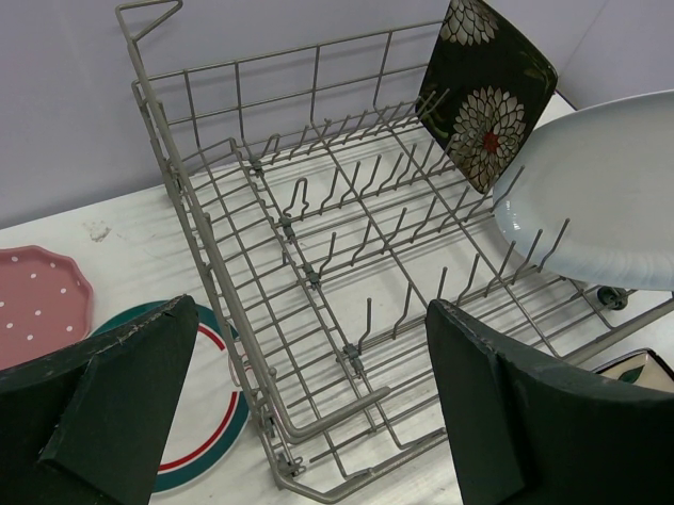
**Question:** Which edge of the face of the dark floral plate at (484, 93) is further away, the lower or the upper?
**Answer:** lower

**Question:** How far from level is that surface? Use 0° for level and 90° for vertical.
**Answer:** 90 deg

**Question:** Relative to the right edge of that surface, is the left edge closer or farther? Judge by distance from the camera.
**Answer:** farther

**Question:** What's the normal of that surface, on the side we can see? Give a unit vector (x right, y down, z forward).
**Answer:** x=-0.90, y=0.31, z=-0.31

